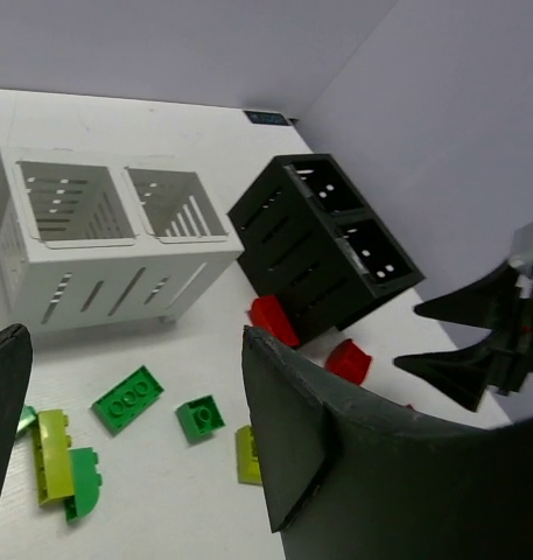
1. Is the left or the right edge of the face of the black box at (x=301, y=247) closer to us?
the right edge
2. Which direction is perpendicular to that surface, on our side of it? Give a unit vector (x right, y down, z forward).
[-0.64, 0.19, -0.74]
